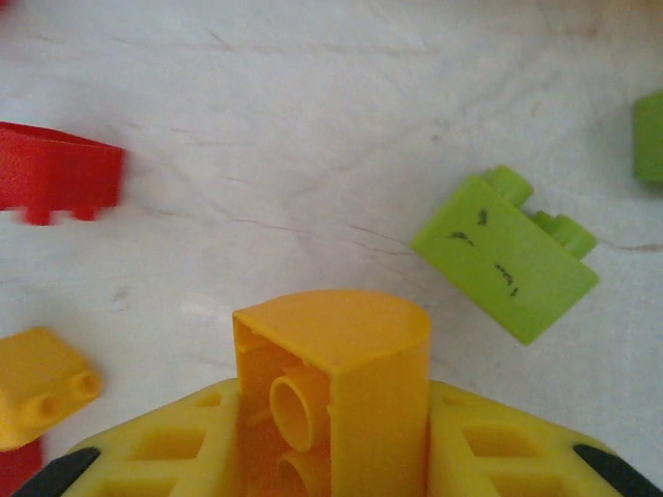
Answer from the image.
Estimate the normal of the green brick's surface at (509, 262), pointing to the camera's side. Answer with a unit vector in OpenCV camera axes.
(-0.23, 0.16, -0.96)
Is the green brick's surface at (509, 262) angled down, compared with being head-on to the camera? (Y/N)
Y
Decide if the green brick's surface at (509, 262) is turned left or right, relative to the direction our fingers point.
Left
